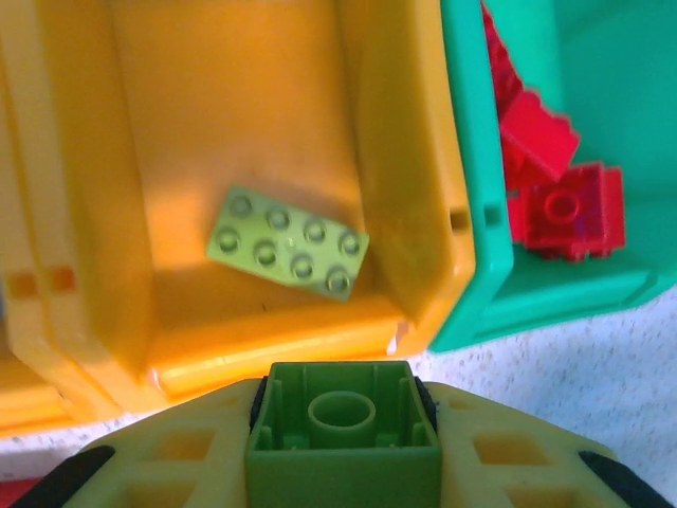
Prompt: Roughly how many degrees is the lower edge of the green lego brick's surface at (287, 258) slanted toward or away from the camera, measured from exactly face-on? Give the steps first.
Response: Normal (right, down, forward): (0.24, -0.03, -0.97)
Result: toward the camera by 1°

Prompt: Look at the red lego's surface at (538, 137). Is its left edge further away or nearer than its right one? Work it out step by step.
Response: Normal (right, down, forward): (0.22, 0.00, -0.98)
Result: nearer

